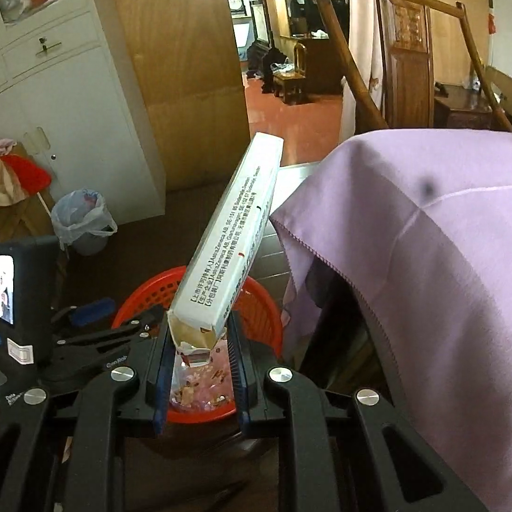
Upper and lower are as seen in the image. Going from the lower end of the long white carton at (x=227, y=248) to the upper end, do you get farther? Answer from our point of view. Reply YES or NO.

YES

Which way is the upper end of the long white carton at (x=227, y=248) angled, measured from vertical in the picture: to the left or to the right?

To the right.

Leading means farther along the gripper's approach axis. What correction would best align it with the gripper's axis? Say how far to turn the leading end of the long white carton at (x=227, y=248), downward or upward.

Turn it downward by 41°.

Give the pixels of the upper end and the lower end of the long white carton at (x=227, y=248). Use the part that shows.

(x=274, y=135) and (x=178, y=359)

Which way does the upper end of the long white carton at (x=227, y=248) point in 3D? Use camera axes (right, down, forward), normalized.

(0.27, -0.78, 0.56)

